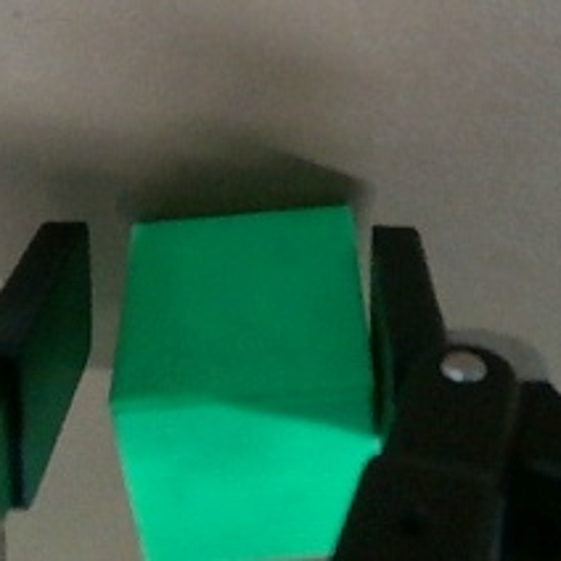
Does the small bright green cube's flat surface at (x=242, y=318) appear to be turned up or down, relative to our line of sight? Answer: up
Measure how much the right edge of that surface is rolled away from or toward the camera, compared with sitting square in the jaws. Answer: 1 deg toward the camera
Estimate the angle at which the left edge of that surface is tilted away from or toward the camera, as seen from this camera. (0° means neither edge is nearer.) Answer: 4 deg away from the camera
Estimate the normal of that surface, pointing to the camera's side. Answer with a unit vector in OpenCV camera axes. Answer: [-0.03, -0.67, -0.74]
